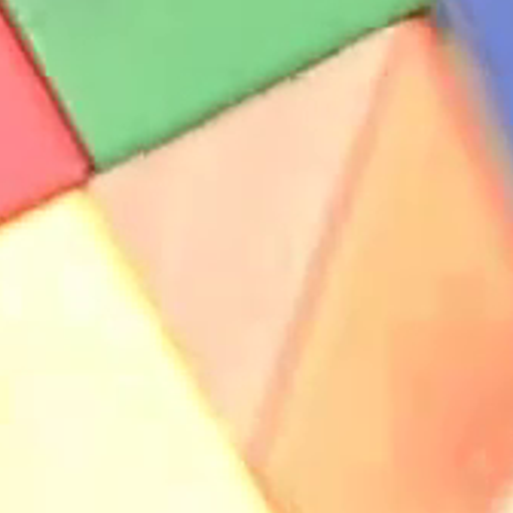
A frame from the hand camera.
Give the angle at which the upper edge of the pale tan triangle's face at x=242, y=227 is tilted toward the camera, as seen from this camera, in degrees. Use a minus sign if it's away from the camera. 16
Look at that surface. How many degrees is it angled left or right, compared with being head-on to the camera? 4 degrees left
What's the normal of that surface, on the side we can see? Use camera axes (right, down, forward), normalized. (-0.06, 0.29, -0.95)
